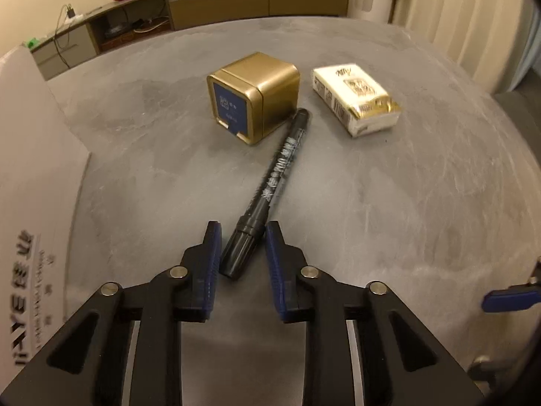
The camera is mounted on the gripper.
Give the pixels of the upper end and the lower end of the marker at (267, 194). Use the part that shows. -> (306, 109) and (224, 276)
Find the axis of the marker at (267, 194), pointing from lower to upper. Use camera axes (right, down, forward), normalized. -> (0.38, -0.82, 0.43)
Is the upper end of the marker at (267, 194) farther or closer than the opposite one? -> farther
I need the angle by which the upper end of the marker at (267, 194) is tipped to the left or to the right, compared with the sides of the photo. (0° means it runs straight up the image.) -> 26 degrees right
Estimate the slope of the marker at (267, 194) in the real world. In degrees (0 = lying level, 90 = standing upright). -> 1 degree
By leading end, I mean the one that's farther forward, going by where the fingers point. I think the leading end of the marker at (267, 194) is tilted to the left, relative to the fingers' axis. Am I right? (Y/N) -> N
